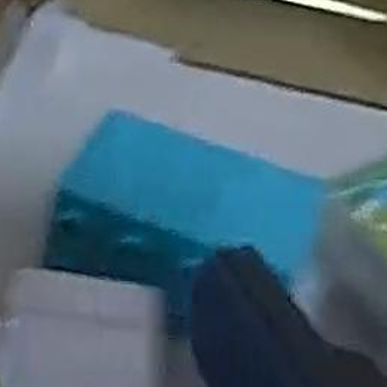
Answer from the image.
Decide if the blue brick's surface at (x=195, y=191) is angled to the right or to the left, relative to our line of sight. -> to the right
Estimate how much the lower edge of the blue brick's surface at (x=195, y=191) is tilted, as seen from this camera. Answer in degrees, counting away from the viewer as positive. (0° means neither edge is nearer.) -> -49
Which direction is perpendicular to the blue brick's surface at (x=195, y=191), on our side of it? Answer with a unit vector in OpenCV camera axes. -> x=0.21, y=-0.74, z=-0.64
